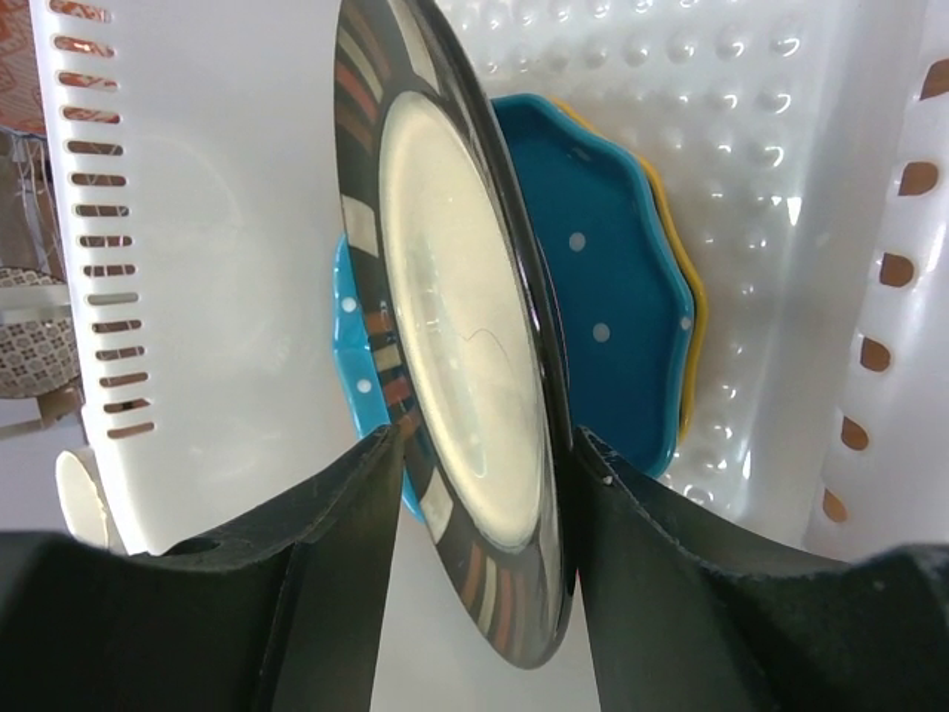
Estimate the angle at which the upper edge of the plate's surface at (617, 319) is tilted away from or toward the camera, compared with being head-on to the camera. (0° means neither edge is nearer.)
6° toward
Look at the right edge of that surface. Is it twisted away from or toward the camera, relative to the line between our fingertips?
toward
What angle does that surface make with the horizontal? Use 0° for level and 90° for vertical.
12°
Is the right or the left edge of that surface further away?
left
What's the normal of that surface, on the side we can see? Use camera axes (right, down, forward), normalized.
(-0.75, 0.14, -0.64)
